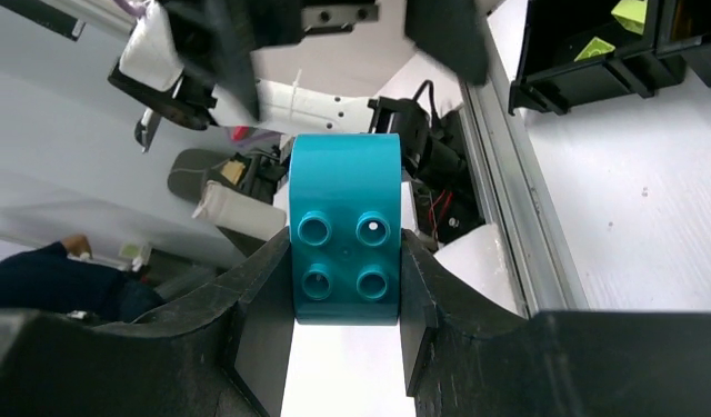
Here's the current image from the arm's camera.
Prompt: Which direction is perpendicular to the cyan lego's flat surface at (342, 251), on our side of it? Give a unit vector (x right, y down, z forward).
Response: x=-0.04, y=0.20, z=-0.98

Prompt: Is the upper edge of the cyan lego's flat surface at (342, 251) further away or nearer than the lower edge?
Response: Nearer.

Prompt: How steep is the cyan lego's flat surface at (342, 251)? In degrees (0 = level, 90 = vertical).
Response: 63 degrees.

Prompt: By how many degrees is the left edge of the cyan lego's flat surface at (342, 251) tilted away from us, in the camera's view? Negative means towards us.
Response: 4

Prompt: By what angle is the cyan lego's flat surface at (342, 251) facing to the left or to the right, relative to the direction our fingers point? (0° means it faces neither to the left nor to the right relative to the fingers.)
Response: 1 degree left.

